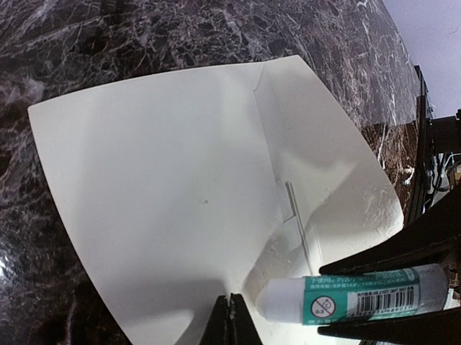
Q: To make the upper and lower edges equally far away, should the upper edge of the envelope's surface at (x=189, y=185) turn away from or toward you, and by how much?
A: turn it 2° toward me
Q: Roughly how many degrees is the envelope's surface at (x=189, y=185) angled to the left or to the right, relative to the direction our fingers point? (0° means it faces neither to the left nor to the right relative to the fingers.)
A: 38° right
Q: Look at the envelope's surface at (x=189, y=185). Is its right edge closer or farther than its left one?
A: farther
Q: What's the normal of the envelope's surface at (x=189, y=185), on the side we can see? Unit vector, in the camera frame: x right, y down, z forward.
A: x=0.58, y=-0.08, z=-0.81
